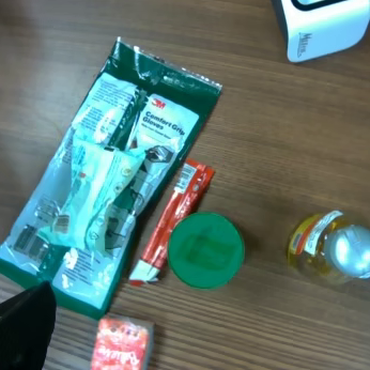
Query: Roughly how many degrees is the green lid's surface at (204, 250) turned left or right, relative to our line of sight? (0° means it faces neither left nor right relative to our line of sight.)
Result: 7 degrees left.
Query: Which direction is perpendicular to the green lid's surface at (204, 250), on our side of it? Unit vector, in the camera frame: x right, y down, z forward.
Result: x=-0.17, y=-0.13, z=-0.98
